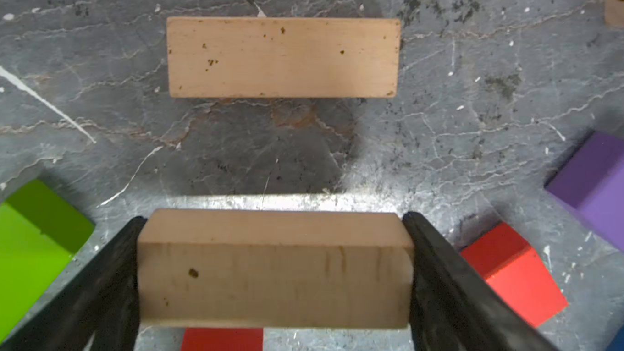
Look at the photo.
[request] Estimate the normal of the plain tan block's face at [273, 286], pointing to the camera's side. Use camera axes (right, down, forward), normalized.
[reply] x=0.12, y=0.43, z=-0.90
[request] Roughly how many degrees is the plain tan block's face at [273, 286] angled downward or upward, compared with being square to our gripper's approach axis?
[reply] 20 degrees up
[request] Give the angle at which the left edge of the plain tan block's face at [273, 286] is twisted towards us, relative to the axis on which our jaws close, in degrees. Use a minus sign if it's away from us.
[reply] 0
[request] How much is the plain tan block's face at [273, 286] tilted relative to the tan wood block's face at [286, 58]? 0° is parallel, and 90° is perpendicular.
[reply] 2 degrees
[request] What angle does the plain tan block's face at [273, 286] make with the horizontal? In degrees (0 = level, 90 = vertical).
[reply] 2 degrees
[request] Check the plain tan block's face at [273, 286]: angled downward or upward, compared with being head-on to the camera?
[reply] Down
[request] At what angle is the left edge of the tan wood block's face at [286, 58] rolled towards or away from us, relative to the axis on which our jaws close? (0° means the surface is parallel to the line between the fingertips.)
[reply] 1 degree towards
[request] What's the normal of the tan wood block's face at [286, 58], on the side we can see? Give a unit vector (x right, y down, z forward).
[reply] x=0.14, y=0.44, z=-0.89
